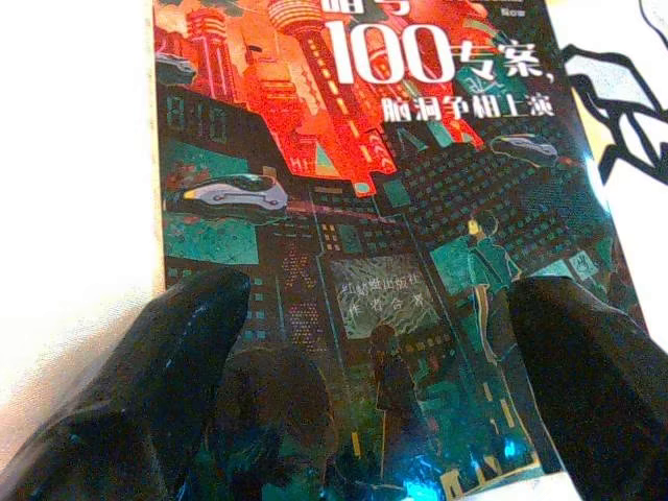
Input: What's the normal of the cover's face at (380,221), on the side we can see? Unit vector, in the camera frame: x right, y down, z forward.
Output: (0.20, -0.30, -0.93)
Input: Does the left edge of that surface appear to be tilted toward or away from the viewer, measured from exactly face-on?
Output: Toward
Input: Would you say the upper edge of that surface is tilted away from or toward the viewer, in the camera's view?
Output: Away
